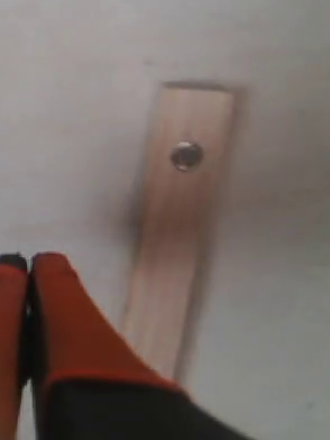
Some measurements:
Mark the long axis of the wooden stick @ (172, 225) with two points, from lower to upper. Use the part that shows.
(148, 372) and (195, 87)
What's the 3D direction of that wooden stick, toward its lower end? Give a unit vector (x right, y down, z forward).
x=-0.16, y=0.93, z=0.34
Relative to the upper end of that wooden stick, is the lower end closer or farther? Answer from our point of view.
farther
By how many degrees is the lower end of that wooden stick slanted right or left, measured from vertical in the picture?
left by 9 degrees
